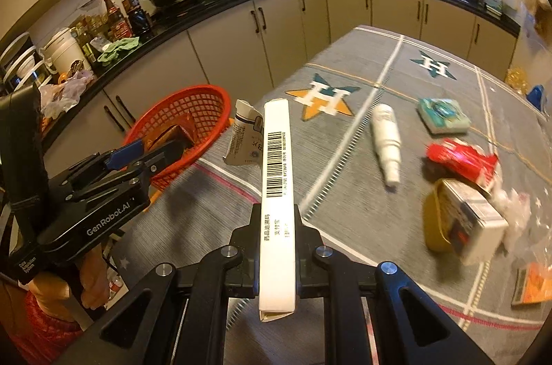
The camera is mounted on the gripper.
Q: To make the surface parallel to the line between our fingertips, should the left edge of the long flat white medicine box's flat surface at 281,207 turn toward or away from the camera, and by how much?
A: Turn it 7 degrees toward the camera
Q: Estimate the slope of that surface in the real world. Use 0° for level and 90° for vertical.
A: 4 degrees
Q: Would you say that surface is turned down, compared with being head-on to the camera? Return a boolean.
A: False
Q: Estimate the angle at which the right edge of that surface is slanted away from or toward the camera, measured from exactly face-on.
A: 5 degrees toward
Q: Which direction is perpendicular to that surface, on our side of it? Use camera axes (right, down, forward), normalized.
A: x=-0.11, y=-0.45, z=-0.89
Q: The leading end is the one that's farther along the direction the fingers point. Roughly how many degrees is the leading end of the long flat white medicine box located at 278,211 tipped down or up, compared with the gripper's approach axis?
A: 41 degrees up
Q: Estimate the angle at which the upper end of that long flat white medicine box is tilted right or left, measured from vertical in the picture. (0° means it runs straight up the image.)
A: 0 degrees
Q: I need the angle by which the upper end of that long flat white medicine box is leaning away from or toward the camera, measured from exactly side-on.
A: 26 degrees away
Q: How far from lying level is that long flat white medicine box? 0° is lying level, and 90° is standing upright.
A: 3 degrees
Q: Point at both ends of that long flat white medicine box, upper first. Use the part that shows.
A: 276,98 and 278,322
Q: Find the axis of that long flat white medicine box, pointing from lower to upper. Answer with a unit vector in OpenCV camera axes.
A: x=-0.01, y=-0.89, z=0.46
